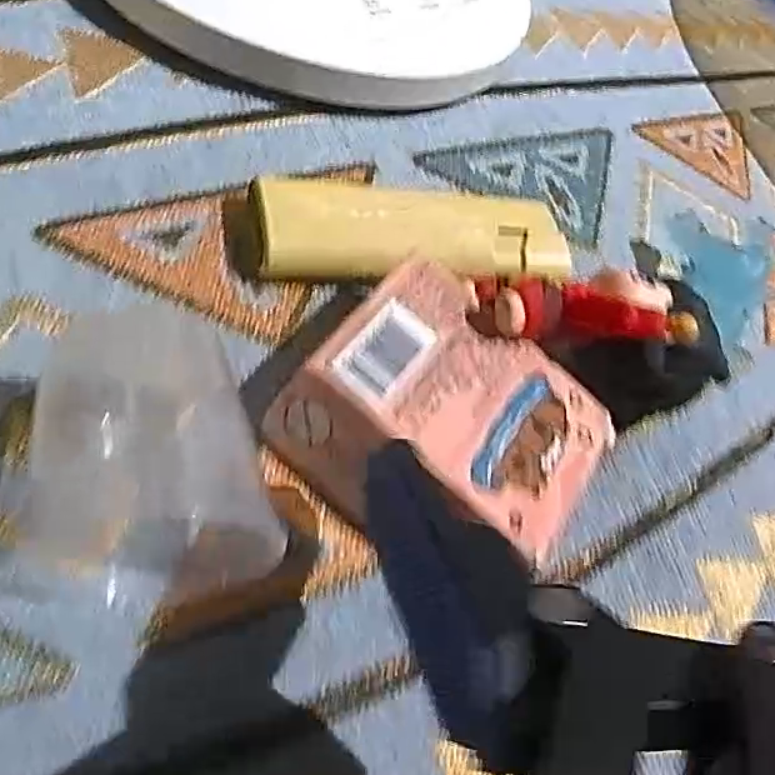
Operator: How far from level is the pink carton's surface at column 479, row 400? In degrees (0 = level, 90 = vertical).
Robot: 2°.
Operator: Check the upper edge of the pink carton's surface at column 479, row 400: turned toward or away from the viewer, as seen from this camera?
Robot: Away from the viewer.
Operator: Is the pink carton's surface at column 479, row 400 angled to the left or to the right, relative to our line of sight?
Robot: To the right.
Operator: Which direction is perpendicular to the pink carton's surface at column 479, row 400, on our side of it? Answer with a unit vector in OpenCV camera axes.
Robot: [0.39, -0.46, -0.80]
